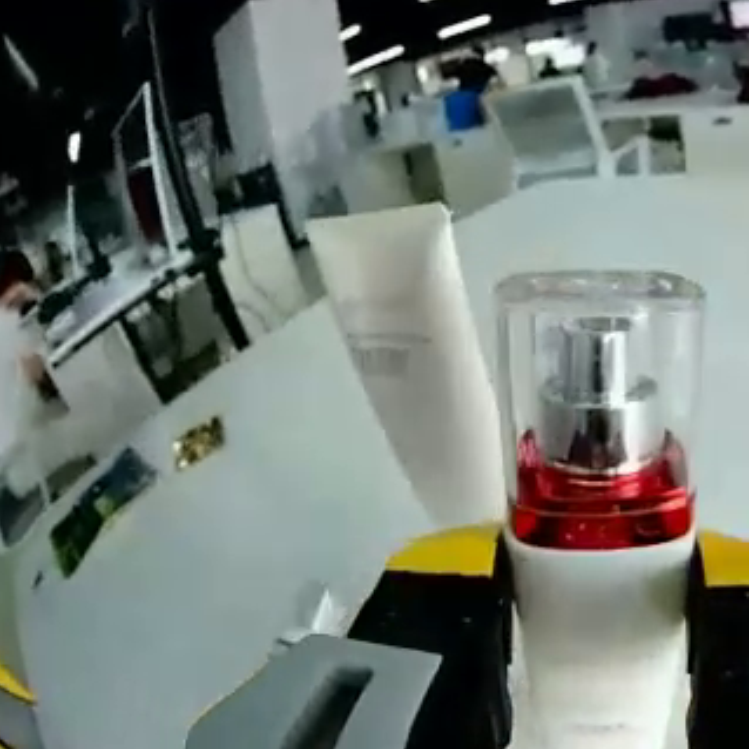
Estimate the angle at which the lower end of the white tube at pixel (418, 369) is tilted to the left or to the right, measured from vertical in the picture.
18 deg right
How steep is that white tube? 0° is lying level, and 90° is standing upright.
83 deg
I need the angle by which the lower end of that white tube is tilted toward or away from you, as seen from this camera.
25 deg away
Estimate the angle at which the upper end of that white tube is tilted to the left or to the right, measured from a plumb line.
3 deg right
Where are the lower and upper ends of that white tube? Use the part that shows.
(478, 531) and (374, 203)
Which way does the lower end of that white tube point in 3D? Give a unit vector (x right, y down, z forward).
x=0.31, y=0.88, z=0.36
